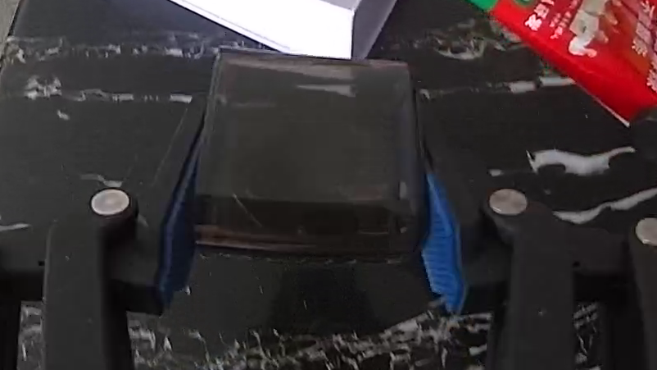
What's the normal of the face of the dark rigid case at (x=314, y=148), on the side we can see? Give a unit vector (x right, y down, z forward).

x=0.13, y=-0.34, z=-0.93

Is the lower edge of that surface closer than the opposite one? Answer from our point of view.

yes

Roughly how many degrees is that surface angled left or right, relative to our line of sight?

right by 6°

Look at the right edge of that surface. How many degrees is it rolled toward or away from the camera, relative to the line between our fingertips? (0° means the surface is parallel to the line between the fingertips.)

away by 5°

